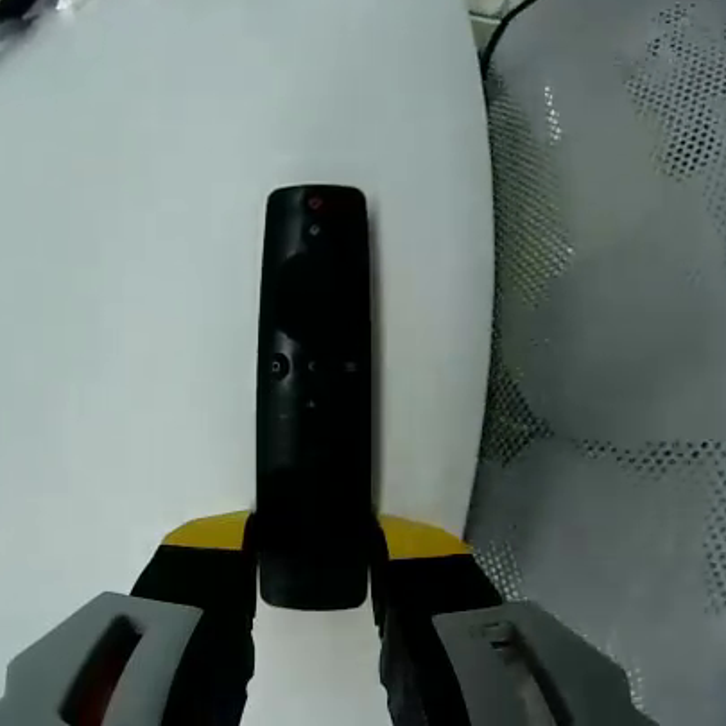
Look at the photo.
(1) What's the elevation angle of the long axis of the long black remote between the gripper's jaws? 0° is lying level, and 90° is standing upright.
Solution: 5°.
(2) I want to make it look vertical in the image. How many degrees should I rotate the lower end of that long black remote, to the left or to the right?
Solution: Turn it 1° to the right.
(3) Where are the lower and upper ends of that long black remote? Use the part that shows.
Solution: (311, 609) and (319, 185)
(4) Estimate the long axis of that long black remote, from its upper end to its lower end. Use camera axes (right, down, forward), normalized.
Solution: x=-0.01, y=1.00, z=-0.02
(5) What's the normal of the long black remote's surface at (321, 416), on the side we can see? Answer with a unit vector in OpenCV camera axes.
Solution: x=0.12, y=-0.01, z=-0.99
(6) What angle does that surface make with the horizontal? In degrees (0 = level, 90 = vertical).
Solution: 6°.
